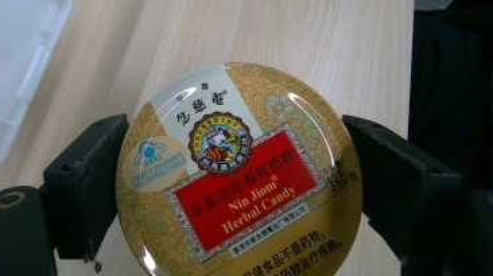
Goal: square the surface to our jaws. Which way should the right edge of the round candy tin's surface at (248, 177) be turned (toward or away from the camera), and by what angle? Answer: turn it toward the camera by 1°
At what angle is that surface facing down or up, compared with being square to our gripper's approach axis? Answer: up by 26°
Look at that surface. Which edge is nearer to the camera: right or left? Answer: left
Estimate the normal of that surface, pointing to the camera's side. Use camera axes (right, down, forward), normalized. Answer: (0.15, -0.07, -0.99)
